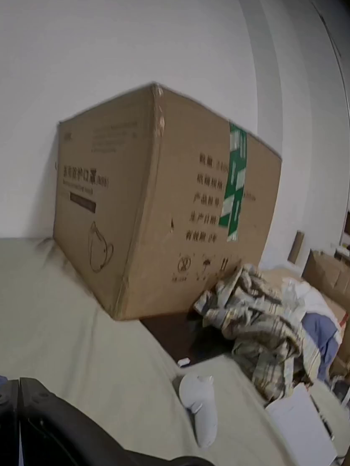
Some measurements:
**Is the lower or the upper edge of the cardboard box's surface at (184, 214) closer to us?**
upper

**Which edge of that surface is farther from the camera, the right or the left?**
right

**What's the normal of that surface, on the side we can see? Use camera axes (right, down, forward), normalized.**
x=0.62, y=0.31, z=-0.72

